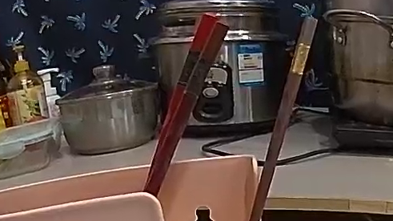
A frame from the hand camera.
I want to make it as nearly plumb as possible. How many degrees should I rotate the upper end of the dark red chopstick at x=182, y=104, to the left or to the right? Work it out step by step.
Ends: upper x=217, y=16; lower x=150, y=193
Axis, lower to upper (right, down, forward): x=0.33, y=-0.93, z=-0.15
Up: x=-0.11, y=-0.98, z=-0.14
Result: turn it left by 25 degrees

